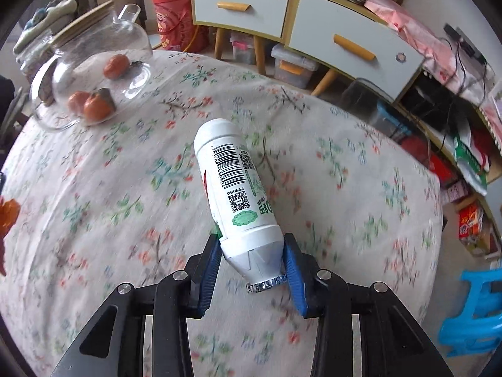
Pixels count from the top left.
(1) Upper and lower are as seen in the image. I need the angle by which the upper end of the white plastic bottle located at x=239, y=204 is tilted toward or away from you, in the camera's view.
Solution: 19 deg away from me
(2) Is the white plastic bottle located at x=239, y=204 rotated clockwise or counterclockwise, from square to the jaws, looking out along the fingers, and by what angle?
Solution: 21 deg counterclockwise
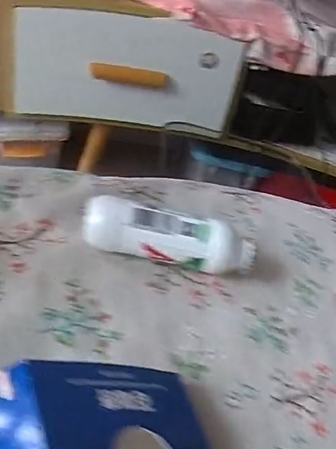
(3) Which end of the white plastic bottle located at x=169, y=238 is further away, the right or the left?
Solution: the right end
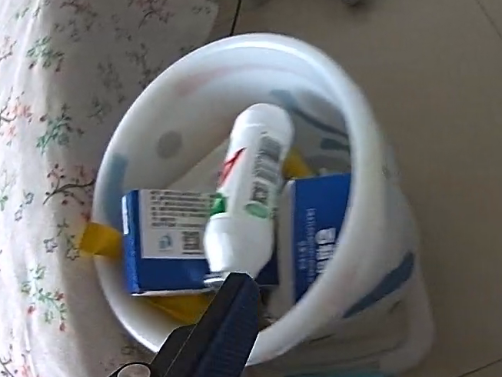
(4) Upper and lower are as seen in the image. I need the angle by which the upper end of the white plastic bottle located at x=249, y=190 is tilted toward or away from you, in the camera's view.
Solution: 24 deg away from me
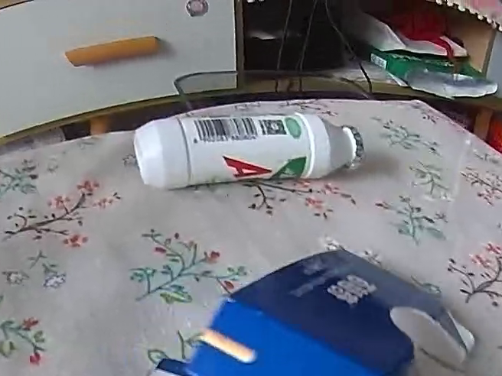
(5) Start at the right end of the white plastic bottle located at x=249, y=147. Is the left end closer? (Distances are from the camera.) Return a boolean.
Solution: true
